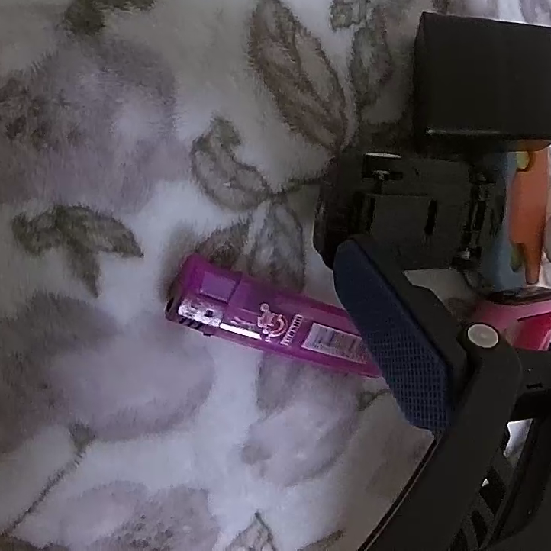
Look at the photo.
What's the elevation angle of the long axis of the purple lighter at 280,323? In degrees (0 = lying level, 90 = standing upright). 0°.
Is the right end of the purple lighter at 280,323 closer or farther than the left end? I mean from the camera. Farther.
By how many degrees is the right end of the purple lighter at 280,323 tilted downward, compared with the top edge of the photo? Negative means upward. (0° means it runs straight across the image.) 20
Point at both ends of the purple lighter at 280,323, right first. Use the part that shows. 387,359 and 174,281
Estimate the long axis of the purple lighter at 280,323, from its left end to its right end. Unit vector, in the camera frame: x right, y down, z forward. x=0.81, y=0.36, z=0.45
